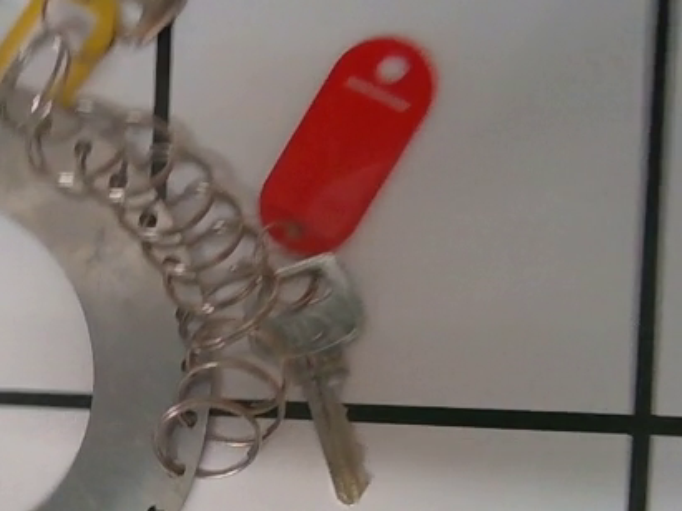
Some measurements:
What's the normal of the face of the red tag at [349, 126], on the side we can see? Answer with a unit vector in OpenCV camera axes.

[0.09, -0.22, -0.97]

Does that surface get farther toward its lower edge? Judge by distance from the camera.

nope

